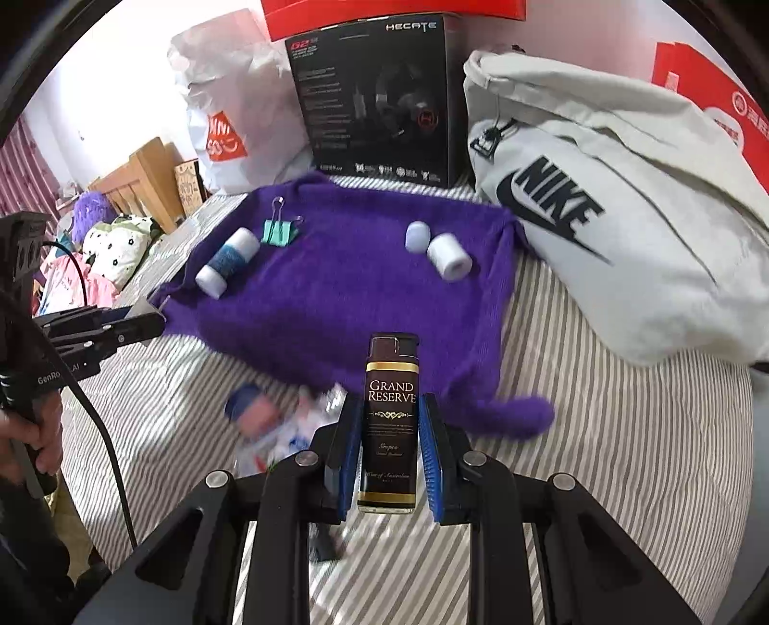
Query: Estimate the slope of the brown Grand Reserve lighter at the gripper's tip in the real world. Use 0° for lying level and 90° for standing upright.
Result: 7 degrees
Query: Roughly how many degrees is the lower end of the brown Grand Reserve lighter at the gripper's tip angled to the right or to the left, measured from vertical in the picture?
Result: 1 degree to the left
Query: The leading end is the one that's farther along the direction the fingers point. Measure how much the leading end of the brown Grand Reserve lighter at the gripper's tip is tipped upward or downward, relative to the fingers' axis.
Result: 48 degrees upward
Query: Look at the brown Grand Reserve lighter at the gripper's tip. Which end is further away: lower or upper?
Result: the upper end
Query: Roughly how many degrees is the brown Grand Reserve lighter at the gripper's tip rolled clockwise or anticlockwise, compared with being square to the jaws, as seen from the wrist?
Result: 2 degrees clockwise
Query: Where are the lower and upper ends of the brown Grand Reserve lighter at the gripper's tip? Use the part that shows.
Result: <387, 513> and <392, 332>
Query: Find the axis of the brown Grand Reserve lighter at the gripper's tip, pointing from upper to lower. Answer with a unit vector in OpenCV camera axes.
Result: x=-0.03, y=0.87, z=-0.49
